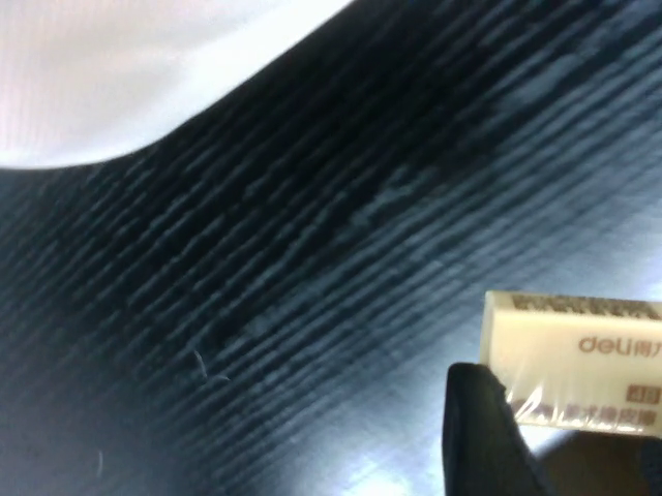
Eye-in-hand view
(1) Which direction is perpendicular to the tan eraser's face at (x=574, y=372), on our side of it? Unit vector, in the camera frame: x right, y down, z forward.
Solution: [-0.07, 0.20, -0.98]
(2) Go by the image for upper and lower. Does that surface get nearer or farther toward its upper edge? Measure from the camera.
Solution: nearer
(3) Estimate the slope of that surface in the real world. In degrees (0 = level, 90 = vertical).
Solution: 7°
